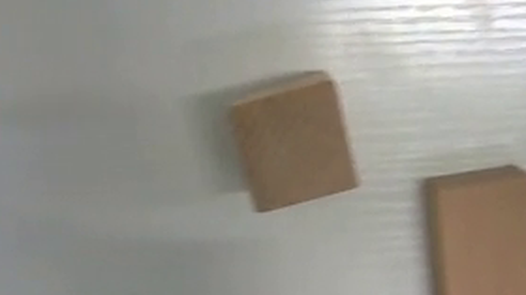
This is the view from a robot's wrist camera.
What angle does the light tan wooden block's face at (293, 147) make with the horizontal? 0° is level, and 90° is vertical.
1°

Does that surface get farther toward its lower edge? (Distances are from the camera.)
yes

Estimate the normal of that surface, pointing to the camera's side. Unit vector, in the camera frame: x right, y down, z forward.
x=-0.01, y=0.16, z=-0.99

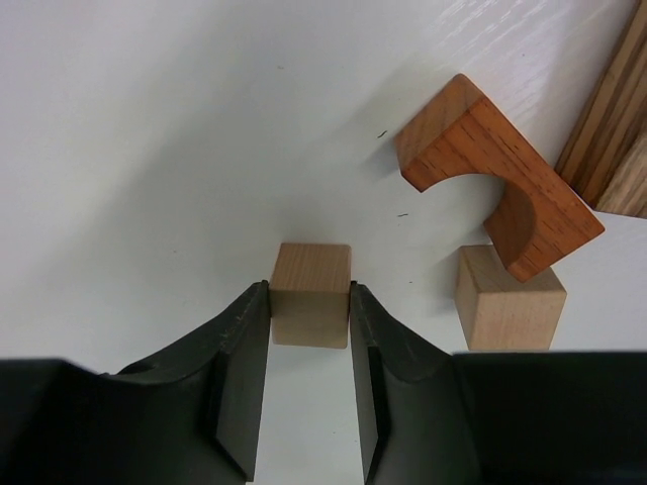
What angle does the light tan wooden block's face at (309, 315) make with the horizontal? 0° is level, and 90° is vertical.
5°

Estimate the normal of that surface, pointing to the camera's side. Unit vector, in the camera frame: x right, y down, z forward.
x=-0.07, y=0.49, z=-0.87

